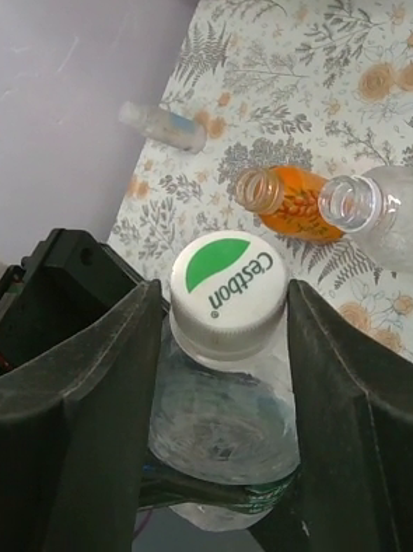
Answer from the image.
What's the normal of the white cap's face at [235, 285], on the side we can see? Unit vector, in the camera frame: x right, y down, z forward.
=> [0.01, -0.37, -0.93]
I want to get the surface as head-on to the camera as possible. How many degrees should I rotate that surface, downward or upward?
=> turn it downward by 21 degrees
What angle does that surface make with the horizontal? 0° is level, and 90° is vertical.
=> 51 degrees
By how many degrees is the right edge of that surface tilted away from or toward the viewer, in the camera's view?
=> away from the viewer by 4 degrees
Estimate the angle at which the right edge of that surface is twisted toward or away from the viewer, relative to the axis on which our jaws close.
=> away from the viewer by 3 degrees
